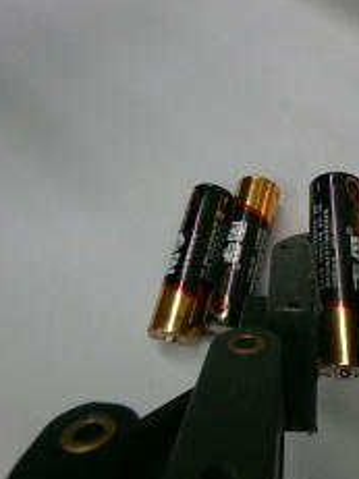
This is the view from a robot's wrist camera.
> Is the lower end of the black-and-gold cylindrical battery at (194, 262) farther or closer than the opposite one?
Closer.
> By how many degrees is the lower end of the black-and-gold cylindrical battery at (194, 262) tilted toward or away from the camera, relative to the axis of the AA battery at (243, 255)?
Away by 1°.
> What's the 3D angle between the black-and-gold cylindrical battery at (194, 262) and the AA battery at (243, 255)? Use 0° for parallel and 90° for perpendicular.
3°.
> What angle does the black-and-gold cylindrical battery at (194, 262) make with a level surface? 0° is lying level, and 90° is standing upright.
3°.
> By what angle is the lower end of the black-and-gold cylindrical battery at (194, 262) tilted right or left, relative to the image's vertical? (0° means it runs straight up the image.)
Left by 15°.
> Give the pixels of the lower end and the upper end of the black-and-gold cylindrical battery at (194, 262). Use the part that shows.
(172, 342) and (214, 184)
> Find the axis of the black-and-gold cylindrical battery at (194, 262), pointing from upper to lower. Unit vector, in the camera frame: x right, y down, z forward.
(-0.25, 0.90, -0.37)
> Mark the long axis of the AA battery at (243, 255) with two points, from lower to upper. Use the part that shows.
(221, 333) and (264, 178)
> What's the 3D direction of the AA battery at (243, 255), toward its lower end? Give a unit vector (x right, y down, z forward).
(-0.30, 0.88, -0.38)
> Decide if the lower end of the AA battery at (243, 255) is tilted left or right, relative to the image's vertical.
Left.
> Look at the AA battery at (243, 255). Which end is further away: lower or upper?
Upper.
